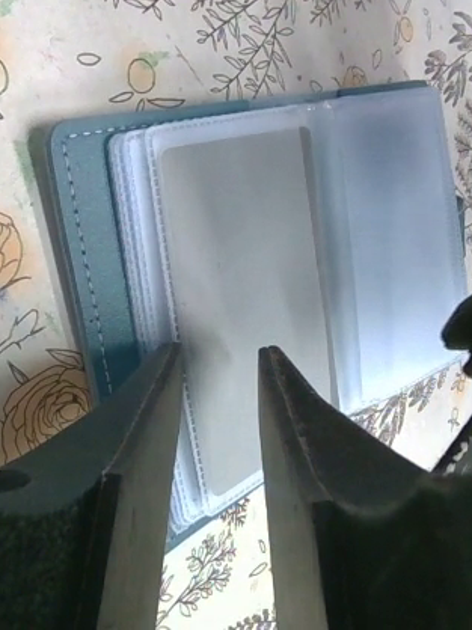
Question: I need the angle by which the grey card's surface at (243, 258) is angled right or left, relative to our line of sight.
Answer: right by 45 deg

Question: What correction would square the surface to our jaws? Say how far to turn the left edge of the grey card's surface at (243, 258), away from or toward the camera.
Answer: turn it away from the camera by 43 deg

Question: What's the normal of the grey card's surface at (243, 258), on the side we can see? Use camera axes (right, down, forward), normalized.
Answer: [0.69, 0.05, -0.72]

